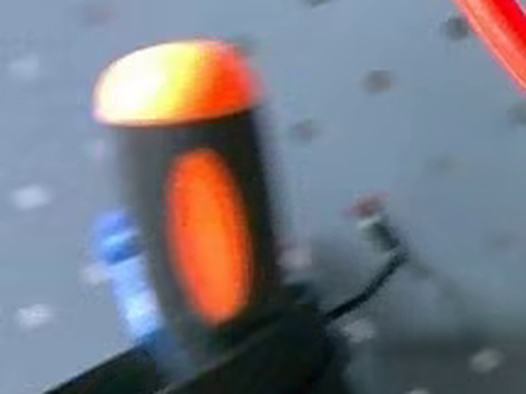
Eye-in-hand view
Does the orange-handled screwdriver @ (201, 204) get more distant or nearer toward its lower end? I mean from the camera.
More distant

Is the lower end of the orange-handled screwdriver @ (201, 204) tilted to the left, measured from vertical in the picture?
No

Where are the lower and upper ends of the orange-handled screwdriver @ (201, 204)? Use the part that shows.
(228, 362) and (175, 42)

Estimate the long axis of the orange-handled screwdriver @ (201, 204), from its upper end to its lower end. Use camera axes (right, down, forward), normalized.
(0.13, 0.97, 0.18)

